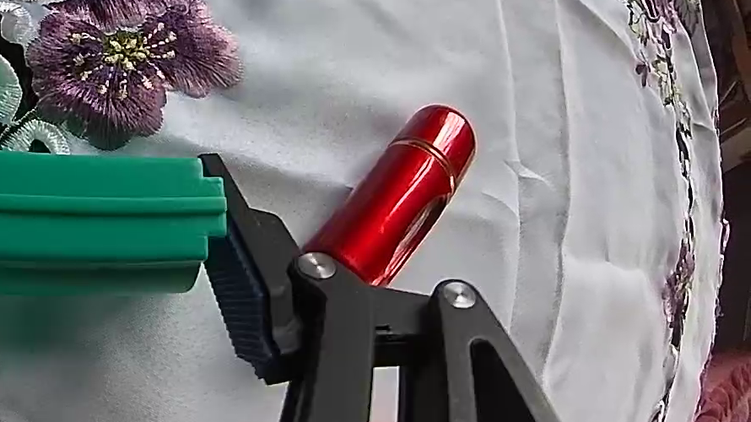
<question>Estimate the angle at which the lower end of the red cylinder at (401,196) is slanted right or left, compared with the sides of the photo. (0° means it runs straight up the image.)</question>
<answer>left by 34°</answer>
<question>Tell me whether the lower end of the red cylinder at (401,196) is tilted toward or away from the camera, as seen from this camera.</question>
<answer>toward the camera</answer>
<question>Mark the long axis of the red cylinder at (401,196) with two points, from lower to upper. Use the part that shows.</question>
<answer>(341,279) and (455,108)</answer>
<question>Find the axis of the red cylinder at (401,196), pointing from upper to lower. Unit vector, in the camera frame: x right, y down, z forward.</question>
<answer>[-0.50, 0.68, -0.54]</answer>
